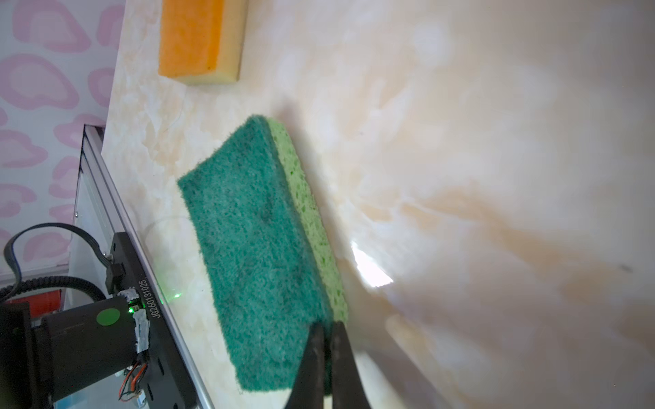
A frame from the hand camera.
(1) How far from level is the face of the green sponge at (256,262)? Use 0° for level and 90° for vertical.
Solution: 5°
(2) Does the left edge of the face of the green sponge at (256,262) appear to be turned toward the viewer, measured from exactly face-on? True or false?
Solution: false
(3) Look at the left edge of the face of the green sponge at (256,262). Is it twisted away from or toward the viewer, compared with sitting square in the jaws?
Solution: away
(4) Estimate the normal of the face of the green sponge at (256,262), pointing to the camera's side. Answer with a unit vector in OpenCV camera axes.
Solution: (-0.47, 0.05, -0.88)
